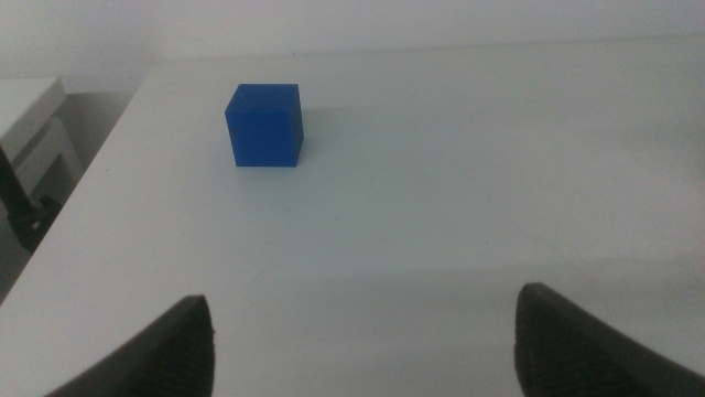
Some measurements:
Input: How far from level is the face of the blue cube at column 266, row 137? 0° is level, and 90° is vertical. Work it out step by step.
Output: Normal (right, down, forward): x=-0.02, y=0.69, z=-0.72
Up: x=-0.04, y=-0.80, z=-0.60
Result: 83°
